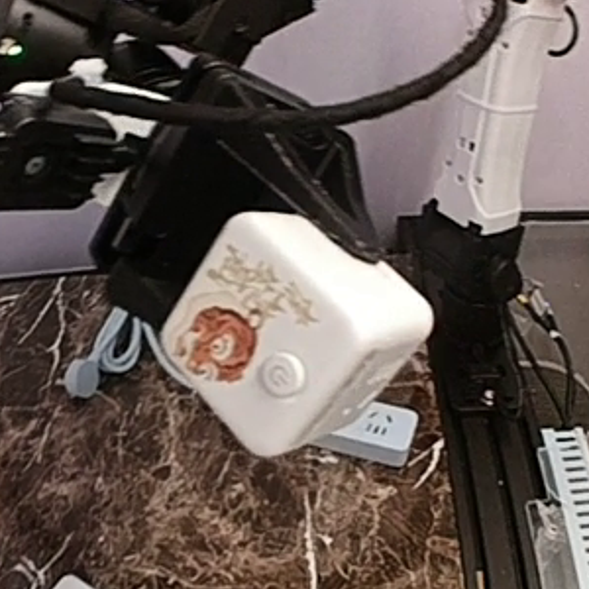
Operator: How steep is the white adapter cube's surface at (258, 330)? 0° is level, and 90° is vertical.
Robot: 58°
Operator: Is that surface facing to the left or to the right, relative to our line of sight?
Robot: to the left
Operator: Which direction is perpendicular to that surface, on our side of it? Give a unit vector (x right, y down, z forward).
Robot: x=-0.51, y=0.06, z=-0.86
